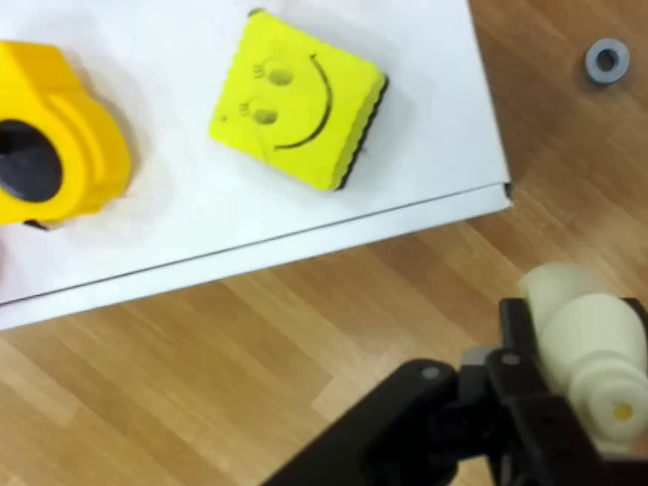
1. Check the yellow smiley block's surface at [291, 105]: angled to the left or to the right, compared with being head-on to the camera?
Left.
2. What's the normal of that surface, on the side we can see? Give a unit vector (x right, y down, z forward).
(-0.30, 0.10, -0.95)
